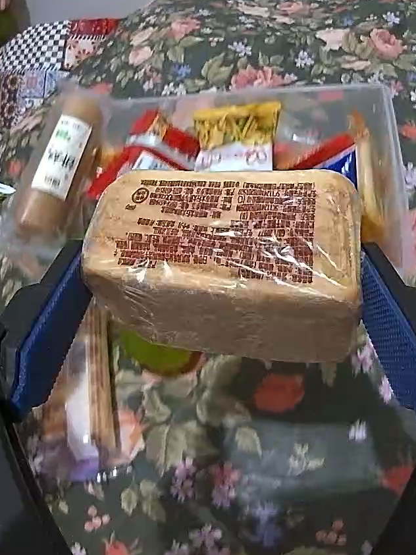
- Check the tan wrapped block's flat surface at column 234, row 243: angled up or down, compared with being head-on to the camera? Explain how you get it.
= Normal (right, down, forward): x=-0.19, y=-0.43, z=-0.88
Result: Up
